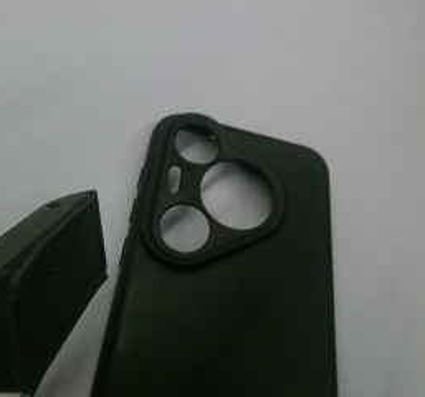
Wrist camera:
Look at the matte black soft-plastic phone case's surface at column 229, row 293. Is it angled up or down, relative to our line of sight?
Up

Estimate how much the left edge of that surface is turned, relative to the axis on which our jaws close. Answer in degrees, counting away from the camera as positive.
-19

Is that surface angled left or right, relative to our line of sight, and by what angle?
18 deg right

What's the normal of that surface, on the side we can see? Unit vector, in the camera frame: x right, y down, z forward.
[0.26, -0.39, -0.88]

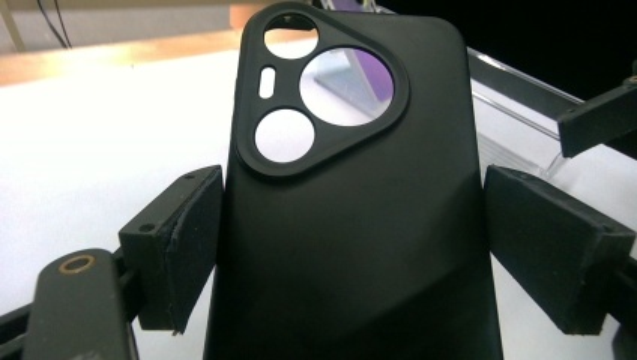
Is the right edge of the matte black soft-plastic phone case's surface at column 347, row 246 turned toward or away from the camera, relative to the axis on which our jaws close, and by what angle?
2 deg away

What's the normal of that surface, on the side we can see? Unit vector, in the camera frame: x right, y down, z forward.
[0.03, -0.15, -0.99]

